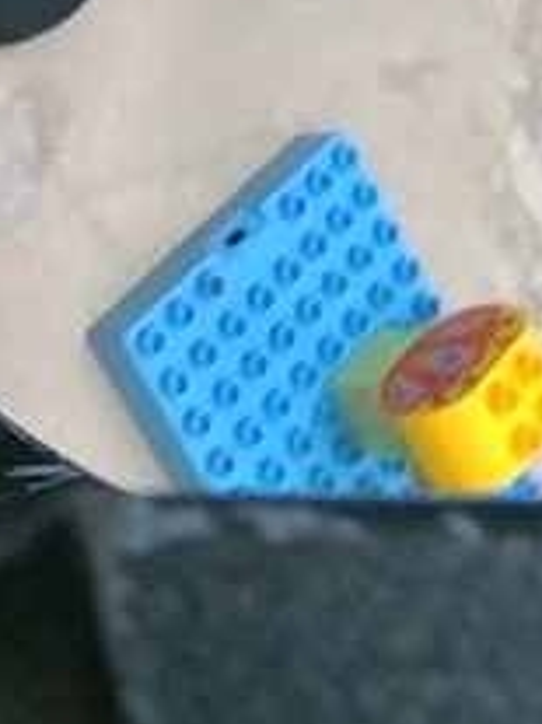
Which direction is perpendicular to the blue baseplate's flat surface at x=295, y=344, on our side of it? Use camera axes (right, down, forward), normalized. [0.70, 0.01, -0.71]
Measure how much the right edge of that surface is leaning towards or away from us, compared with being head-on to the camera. Away by 46°
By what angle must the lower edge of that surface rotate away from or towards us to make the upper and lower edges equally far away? 0°
